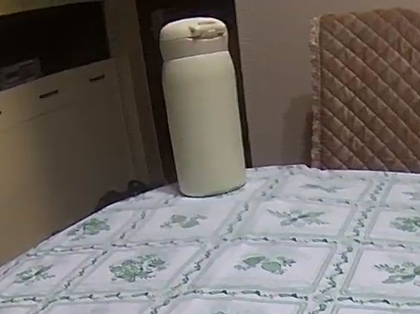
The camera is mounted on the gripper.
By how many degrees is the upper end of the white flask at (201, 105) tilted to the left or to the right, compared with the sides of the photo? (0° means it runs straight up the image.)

Left by 7°.

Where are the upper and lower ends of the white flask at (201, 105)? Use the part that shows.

(190, 18) and (213, 194)

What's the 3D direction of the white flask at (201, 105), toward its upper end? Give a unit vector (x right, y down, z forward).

x=-0.15, y=-0.96, z=-0.22

